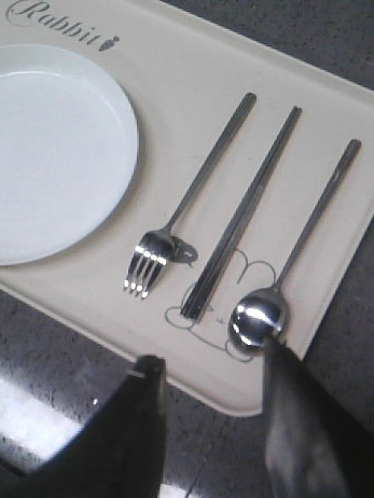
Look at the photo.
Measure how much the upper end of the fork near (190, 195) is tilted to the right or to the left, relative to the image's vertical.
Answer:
32° right
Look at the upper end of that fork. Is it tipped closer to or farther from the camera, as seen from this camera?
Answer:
farther
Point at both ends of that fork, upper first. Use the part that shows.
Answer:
(253, 93) and (128, 293)
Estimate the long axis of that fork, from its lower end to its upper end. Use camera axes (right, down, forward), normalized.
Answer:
[0.49, -0.81, 0.32]
